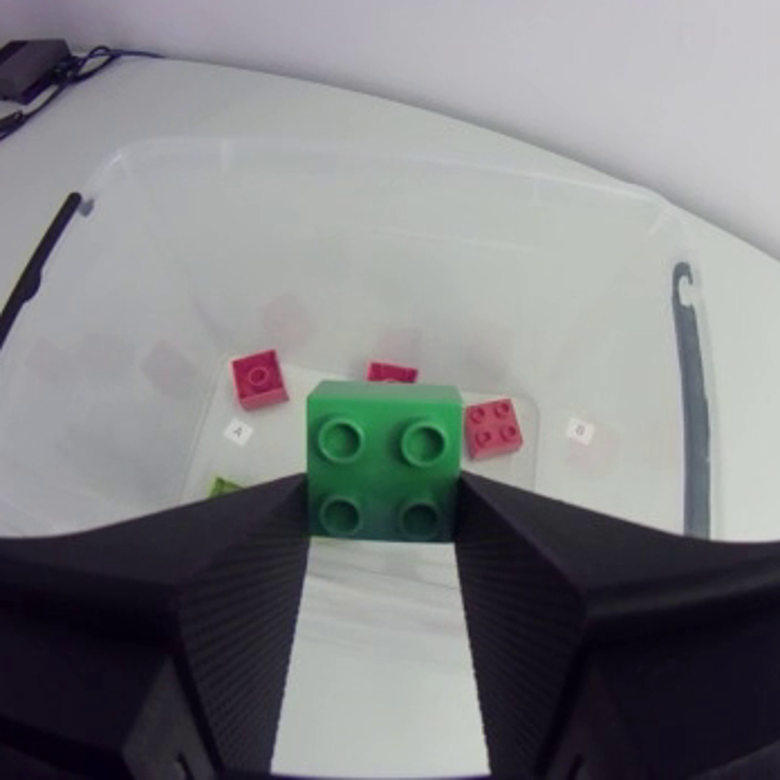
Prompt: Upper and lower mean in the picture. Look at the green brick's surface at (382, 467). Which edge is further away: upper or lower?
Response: Lower

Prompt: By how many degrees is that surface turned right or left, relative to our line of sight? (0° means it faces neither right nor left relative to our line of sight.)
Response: 2 deg left

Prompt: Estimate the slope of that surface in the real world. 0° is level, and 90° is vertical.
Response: 33 deg

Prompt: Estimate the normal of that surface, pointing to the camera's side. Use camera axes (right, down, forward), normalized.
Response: [-0.01, 0.16, -0.99]

